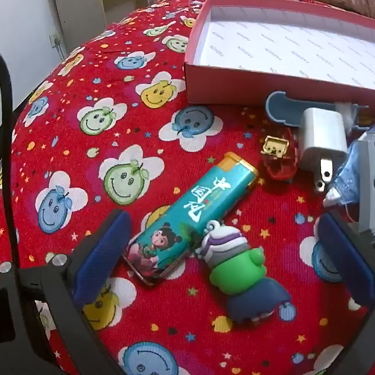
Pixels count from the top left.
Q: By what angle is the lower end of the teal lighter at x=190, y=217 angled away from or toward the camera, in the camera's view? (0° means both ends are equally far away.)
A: 9° toward
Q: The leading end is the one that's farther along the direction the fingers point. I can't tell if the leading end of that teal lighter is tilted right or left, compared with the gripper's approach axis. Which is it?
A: right
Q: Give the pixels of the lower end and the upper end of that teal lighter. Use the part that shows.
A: x=135, y=273 and x=245, y=159
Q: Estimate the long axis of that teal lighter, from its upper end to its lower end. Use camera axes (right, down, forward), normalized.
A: [-0.70, 0.68, -0.22]
